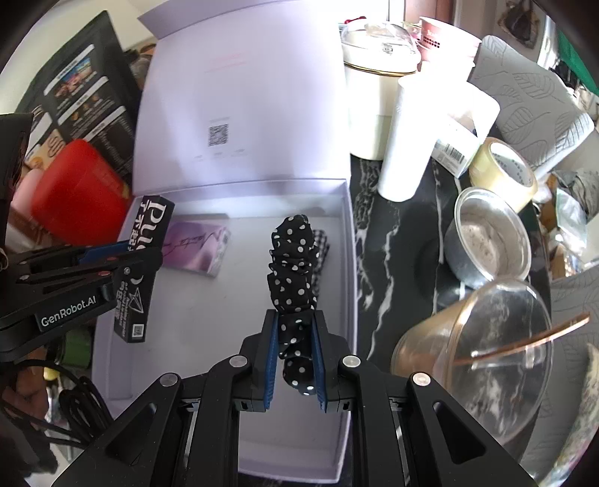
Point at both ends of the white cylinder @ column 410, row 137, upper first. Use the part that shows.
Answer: column 421, row 74 and column 394, row 201
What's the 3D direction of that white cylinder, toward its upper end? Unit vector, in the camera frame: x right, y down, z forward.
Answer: (-0.15, -0.46, -0.88)
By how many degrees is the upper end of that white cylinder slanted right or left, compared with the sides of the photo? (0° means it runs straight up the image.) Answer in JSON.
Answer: {"direction": "right", "degrees": 12}
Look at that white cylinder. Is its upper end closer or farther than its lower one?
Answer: Closer
